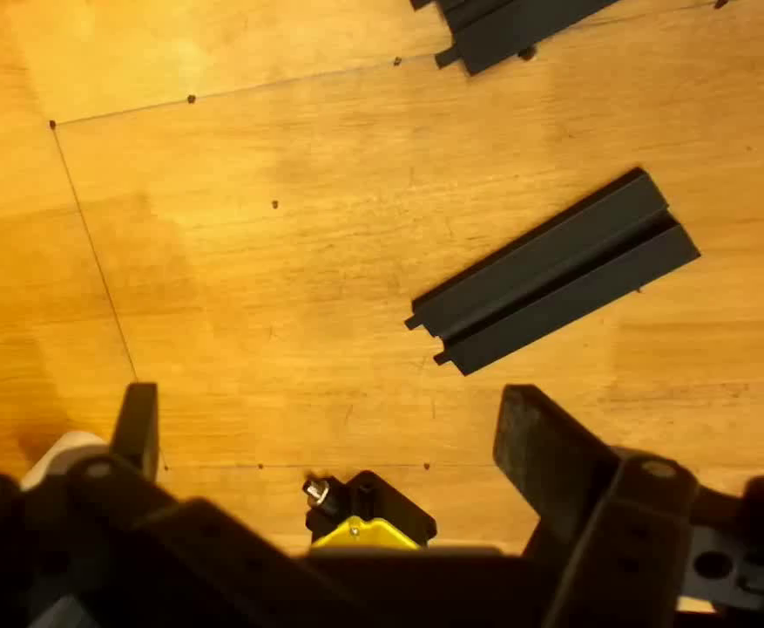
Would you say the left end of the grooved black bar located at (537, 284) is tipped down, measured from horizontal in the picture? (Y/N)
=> Y
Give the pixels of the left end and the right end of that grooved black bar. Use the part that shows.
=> (424, 350) and (672, 206)
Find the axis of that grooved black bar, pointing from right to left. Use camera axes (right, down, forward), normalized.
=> [-0.79, 0.52, 0.31]
